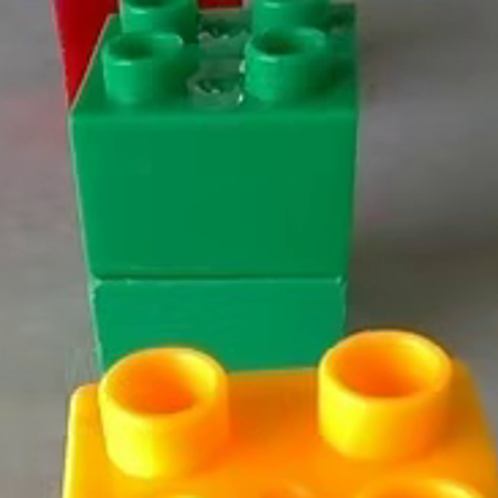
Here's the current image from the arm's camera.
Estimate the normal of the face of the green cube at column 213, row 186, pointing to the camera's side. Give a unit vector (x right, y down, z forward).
(0.04, 0.41, -0.91)
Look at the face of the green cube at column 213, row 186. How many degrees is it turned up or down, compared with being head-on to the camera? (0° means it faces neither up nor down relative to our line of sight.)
21 degrees down.
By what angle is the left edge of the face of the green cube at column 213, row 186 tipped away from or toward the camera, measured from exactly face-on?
1 degree toward.
